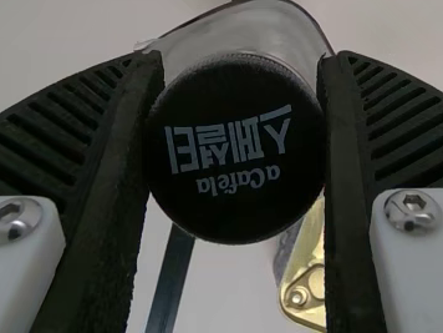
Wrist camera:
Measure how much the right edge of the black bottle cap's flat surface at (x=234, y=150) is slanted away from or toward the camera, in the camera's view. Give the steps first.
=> Normal (right, down, forward): [-0.07, 0.36, -0.93]
Result: 3° toward.
